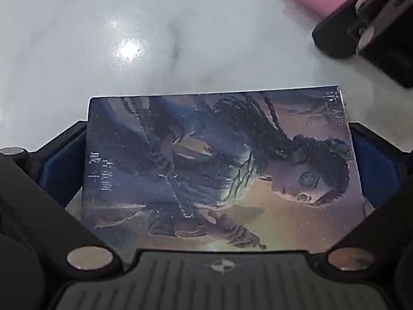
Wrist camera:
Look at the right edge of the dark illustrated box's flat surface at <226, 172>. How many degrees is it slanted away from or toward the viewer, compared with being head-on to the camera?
0°
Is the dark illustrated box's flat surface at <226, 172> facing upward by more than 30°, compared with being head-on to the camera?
No
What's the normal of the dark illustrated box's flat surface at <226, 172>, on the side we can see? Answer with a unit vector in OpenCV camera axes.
(-0.05, -0.35, -0.94)
